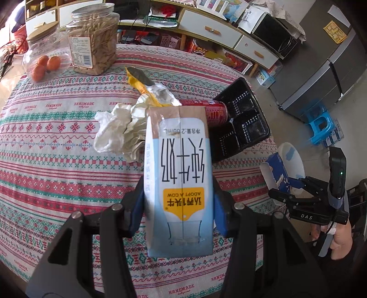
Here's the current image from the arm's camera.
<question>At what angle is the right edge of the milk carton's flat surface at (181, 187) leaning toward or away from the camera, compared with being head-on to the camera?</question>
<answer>2 degrees away</answer>
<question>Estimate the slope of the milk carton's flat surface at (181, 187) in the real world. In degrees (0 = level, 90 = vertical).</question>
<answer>20 degrees</answer>
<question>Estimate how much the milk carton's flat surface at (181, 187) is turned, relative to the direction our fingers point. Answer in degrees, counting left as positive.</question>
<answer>1</answer>
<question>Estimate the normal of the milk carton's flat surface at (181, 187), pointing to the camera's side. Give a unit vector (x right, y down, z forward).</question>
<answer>[0.05, -0.25, -0.97]</answer>
